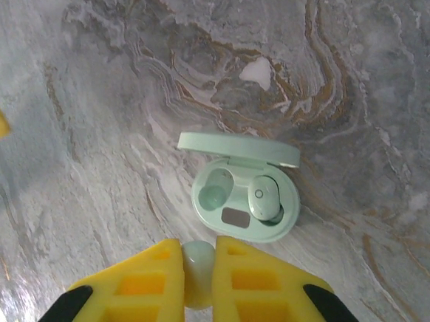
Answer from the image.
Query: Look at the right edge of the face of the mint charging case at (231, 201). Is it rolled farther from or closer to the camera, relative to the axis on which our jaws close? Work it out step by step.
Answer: Normal (right, down, forward): (-0.43, -0.16, -0.89)
Line between the fingertips: (1.00, -0.02, 0.06)
Result: closer to the camera
